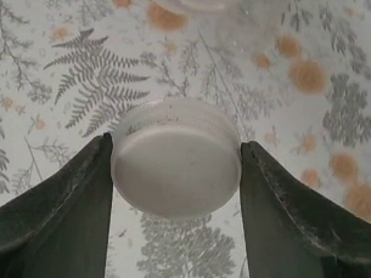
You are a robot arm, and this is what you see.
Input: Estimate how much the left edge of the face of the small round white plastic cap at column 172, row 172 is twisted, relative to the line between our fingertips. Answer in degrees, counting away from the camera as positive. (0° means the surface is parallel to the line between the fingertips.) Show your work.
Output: Normal (right, down, forward): (0.02, 0.59, -0.80)
Line between the fingertips: (1.00, 0.00, 0.00)
Result: -1
